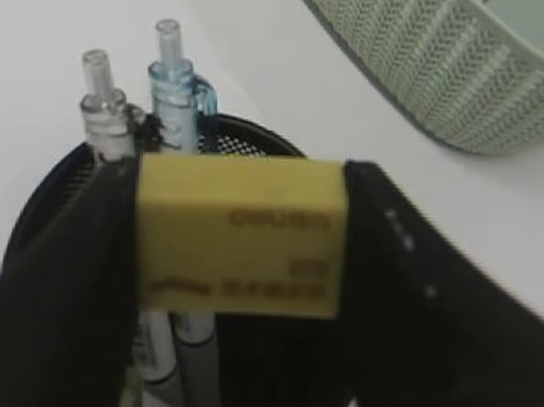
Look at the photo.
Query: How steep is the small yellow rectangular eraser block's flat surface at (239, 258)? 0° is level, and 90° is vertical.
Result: 56°
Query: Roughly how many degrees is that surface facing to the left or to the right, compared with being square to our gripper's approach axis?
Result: 1° to the left
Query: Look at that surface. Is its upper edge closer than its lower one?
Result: yes
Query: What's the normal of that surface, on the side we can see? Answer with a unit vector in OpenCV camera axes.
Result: [0.03, 0.56, -0.83]
